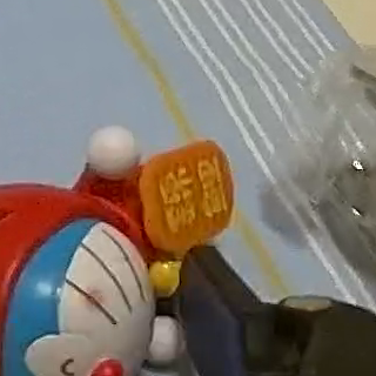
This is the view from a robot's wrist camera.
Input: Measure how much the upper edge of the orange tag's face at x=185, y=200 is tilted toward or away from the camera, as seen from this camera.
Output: 7 degrees away
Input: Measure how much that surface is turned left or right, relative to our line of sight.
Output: 37 degrees right
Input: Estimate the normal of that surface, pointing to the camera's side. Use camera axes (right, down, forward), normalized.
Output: (0.61, -0.11, -0.79)
